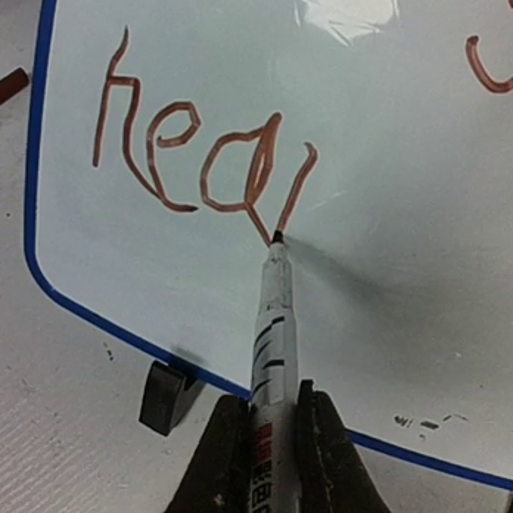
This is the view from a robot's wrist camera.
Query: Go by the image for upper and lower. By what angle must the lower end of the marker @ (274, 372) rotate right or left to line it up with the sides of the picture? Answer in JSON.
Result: {"turn": "right", "degrees": 2}
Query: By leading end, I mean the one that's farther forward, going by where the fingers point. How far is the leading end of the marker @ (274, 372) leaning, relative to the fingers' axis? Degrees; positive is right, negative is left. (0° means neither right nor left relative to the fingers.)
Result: 2
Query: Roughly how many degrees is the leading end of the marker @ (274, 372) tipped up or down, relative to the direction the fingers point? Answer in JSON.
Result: {"direction": "down", "degrees": 3}
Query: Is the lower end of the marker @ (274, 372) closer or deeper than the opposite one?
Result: closer
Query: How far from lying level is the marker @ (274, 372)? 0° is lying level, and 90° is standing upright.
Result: 30 degrees
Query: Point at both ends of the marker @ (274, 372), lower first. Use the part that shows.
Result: (270, 512) and (278, 232)
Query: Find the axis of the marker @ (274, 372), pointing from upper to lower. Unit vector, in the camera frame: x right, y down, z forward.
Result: x=-0.05, y=0.56, z=-0.83
